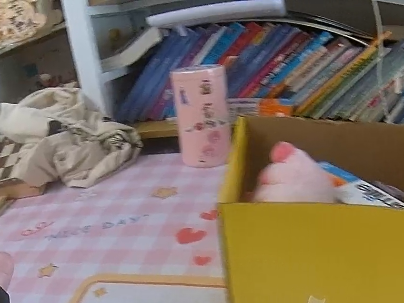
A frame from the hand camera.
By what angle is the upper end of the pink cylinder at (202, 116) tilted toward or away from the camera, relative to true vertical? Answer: Away by 2 degrees.
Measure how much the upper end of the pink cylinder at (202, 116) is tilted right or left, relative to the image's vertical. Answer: Left by 6 degrees.
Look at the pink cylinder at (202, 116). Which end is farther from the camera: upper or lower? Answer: Lower.
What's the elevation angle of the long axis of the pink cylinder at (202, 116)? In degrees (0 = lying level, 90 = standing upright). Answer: 88 degrees.
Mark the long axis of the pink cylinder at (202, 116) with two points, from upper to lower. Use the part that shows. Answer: (196, 65) and (208, 167)
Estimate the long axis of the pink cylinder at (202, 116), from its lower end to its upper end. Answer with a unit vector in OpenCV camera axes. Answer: x=-0.11, y=-0.94, z=-0.33
